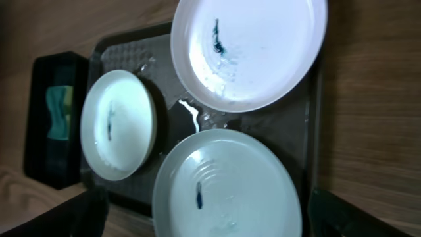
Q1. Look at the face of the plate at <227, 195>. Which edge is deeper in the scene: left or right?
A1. the left edge

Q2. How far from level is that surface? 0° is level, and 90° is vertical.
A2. 2 degrees

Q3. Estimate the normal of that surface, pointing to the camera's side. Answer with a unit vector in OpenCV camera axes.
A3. x=-0.46, y=-0.08, z=-0.88

